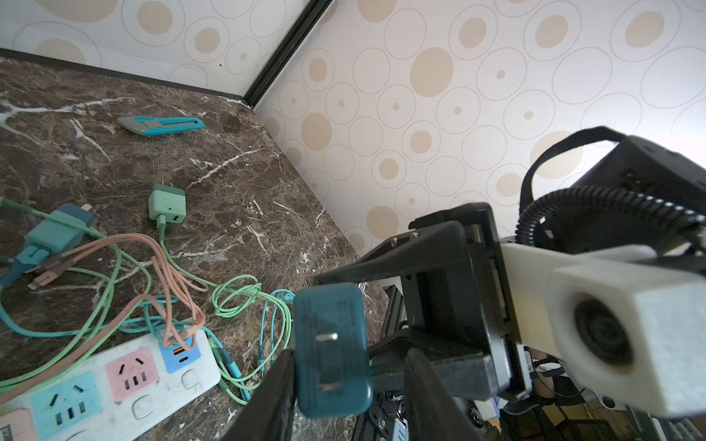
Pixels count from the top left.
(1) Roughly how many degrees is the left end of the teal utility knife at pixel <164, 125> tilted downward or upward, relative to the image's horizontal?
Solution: 2° down.
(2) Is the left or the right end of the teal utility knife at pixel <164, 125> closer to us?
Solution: Left.
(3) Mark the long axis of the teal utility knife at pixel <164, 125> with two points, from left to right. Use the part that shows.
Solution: <119, 126> and <203, 123>
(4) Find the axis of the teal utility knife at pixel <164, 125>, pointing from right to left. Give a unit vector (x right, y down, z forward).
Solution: (-0.18, 0.36, -0.92)
